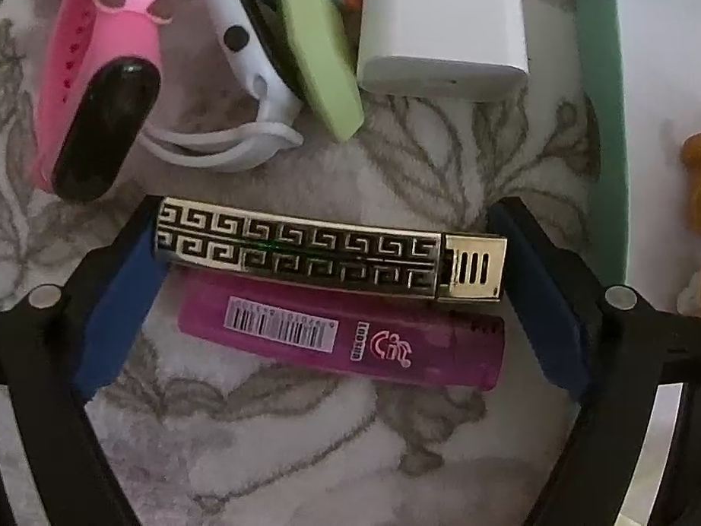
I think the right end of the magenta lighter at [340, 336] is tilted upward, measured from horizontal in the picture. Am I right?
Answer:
No
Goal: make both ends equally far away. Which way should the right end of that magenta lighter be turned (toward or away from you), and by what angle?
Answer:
Turn it toward me by 3°
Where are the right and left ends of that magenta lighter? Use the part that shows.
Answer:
[504, 355] and [179, 295]
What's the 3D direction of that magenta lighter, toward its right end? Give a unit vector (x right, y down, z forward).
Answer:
[0.98, 0.19, 0.03]
